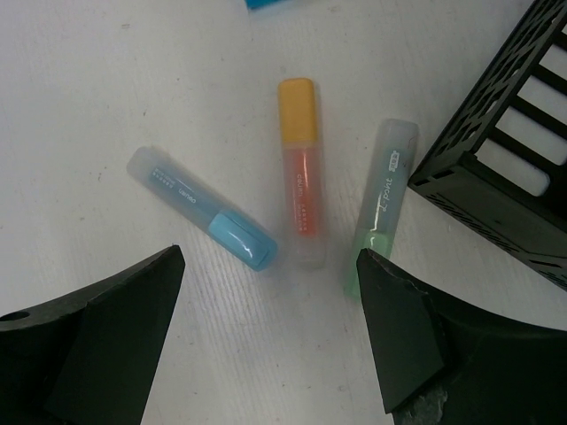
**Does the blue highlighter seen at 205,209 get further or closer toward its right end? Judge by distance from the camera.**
Closer

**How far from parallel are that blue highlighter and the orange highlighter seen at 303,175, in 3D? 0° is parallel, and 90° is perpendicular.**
50°

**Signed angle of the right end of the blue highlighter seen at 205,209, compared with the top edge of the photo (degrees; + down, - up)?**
38

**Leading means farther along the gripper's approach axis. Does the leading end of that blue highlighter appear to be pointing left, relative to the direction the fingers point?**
Yep

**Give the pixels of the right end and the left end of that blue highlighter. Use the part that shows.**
272,260 and 133,154

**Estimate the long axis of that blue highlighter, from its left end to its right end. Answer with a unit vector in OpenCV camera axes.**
(0.80, 0.58, -0.17)

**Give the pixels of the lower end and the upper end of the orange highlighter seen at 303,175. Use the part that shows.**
310,267 and 295,78

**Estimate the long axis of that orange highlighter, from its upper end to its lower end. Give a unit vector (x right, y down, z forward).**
(0.08, 1.00, 0.04)

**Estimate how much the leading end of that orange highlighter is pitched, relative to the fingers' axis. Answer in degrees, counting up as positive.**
42

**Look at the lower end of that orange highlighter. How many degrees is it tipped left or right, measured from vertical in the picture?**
4° right

